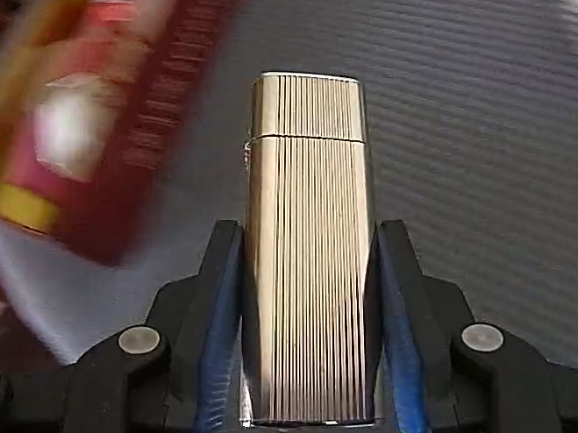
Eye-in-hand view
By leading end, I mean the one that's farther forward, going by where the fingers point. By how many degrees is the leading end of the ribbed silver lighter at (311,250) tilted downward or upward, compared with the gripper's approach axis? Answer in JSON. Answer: {"direction": "up", "degrees": 47}
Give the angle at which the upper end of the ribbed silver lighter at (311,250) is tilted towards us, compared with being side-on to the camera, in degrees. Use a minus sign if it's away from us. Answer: -13
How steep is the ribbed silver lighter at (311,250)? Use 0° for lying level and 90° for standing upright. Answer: 8°.
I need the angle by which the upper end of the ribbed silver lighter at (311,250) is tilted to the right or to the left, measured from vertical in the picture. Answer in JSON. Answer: {"direction": "left", "degrees": 1}
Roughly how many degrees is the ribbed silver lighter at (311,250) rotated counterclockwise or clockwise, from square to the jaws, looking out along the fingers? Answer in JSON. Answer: {"direction": "CCW", "degrees": 1}
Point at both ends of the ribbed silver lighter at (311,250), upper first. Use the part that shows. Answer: (307,72) and (314,426)
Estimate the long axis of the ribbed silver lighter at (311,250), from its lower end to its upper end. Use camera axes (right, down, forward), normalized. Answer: [0.00, -0.96, 0.27]
